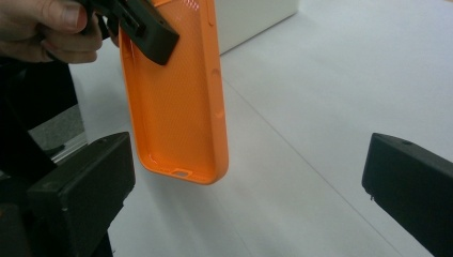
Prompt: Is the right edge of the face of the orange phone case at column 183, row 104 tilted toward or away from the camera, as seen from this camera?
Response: Toward the camera

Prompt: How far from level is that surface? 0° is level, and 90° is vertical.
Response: 52 degrees

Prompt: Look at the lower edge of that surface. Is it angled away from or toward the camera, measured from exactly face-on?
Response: Away from the camera

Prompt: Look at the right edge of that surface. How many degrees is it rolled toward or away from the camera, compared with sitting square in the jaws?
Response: 31 degrees toward the camera

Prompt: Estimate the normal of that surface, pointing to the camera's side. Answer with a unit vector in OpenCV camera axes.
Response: [-0.52, 0.25, -0.82]

